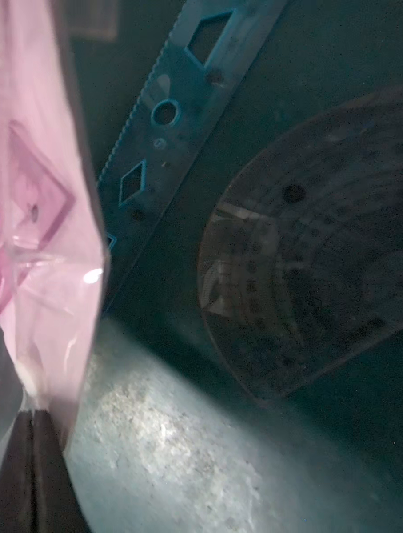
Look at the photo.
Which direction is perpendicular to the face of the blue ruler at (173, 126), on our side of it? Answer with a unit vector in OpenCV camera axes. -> [-0.05, 0.05, -1.00]
